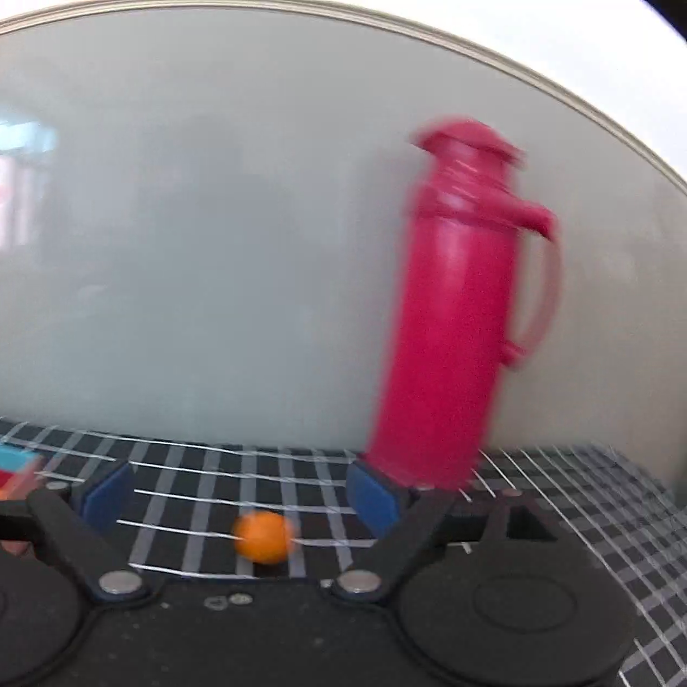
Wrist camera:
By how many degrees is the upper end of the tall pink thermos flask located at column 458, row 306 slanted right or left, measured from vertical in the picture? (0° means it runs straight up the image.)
9 degrees right
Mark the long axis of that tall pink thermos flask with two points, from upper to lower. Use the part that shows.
column 471, row 120 and column 415, row 489
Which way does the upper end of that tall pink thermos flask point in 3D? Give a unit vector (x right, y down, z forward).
x=0.15, y=-0.97, z=-0.17
